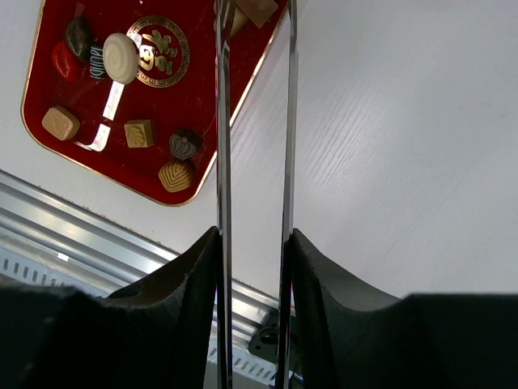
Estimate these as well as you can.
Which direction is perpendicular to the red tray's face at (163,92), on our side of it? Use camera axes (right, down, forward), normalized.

[-0.06, 0.39, -0.92]

